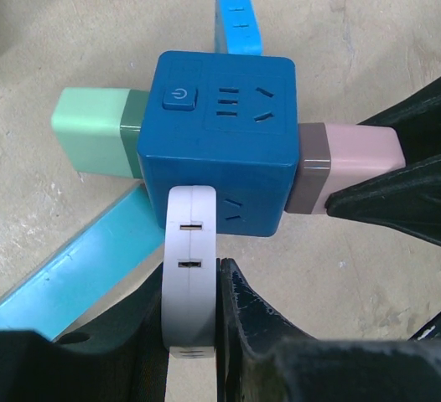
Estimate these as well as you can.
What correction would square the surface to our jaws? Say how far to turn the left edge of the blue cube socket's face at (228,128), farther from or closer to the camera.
0°
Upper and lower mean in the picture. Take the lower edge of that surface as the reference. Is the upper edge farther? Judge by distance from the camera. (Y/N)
Y
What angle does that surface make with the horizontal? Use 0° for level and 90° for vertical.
37°
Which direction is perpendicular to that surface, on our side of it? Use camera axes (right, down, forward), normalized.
[0.02, -0.48, -0.88]
